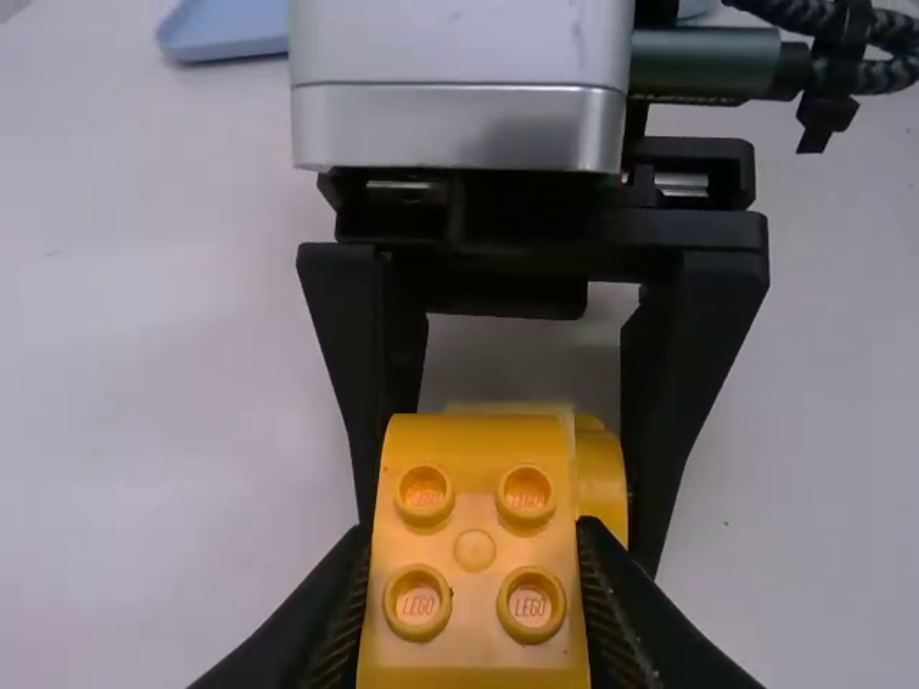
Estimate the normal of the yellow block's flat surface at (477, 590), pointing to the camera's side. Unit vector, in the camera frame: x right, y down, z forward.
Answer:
x=-0.01, y=-0.54, z=-0.84
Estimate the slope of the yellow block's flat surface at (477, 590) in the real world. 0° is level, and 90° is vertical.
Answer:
9°
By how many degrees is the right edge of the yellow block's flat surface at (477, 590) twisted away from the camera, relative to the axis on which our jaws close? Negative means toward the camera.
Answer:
1
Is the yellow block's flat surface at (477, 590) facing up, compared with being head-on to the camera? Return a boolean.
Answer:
true
